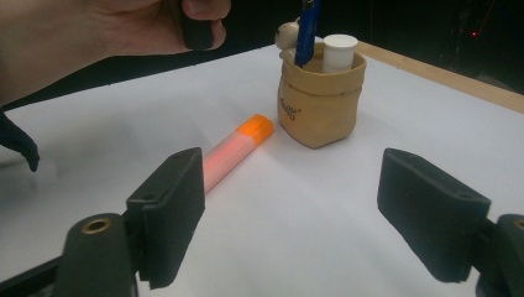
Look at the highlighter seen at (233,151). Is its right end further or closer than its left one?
Further.
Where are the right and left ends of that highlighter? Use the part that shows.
(267,118) and (198,184)
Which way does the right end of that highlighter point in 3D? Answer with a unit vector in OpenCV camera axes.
x=0.54, y=-0.57, z=0.61
